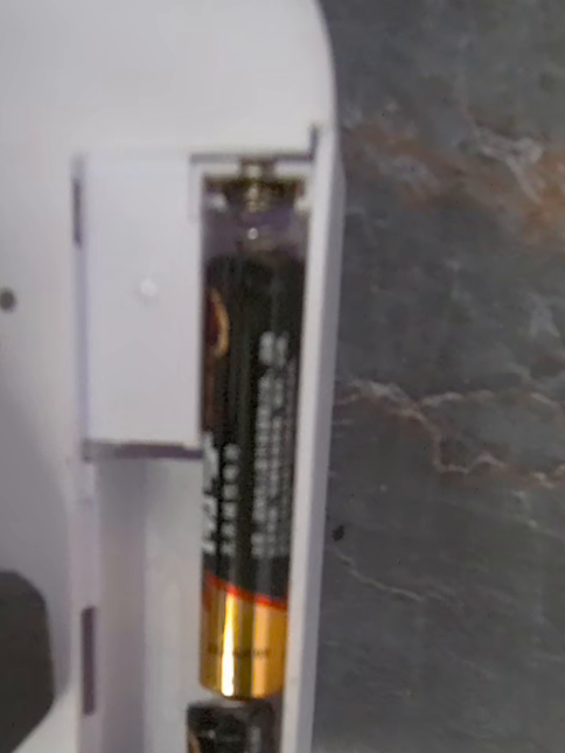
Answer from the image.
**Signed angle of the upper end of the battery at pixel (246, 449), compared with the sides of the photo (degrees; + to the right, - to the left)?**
1

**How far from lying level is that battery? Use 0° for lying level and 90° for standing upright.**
7 deg

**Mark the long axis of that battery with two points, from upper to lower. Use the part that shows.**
(252, 164) and (241, 698)

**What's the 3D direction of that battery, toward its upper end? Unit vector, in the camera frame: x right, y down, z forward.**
[0.02, -0.99, 0.16]

